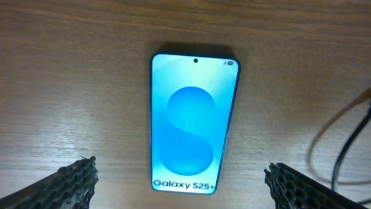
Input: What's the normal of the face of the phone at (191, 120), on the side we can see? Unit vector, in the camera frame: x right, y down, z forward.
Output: x=-0.03, y=0.40, z=-0.92
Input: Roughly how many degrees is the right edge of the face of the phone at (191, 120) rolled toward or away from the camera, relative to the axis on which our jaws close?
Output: toward the camera by 1°
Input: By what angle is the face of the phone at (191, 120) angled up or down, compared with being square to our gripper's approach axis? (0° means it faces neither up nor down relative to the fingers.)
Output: up by 2°
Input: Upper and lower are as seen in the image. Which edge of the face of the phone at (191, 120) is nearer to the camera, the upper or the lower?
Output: the upper edge
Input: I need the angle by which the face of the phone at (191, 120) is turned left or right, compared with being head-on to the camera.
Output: 0°
